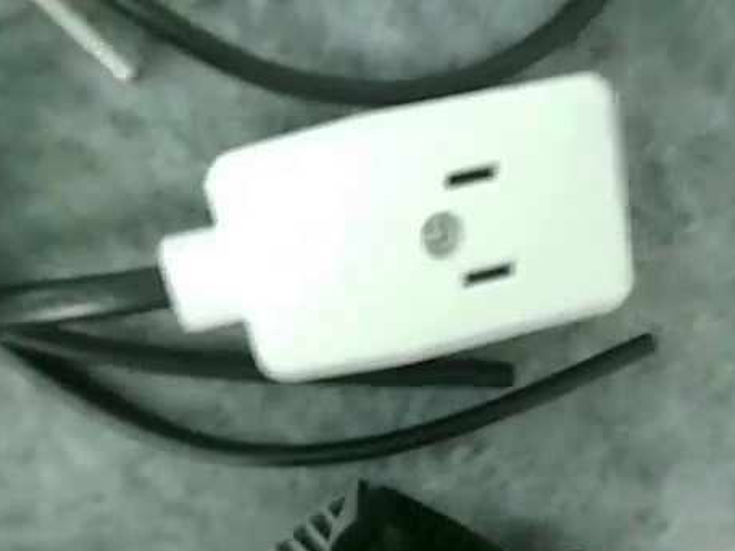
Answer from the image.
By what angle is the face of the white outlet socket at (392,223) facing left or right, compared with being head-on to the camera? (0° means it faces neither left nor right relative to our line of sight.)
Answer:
right by 8 degrees
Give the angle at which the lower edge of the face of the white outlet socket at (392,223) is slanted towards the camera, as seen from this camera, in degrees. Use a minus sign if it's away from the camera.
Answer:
-2
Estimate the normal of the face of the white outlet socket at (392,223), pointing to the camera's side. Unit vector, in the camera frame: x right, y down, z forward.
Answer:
(0.11, 0.10, -0.99)
